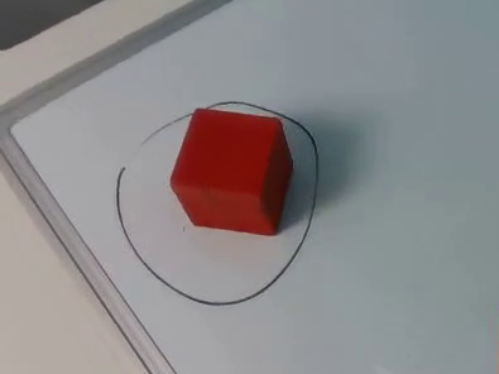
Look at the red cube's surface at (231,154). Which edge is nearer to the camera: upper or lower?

lower

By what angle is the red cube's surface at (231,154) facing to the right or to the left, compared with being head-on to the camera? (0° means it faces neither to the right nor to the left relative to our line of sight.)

left by 13 deg

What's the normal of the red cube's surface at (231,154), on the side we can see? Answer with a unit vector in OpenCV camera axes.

(-0.18, -0.47, -0.86)

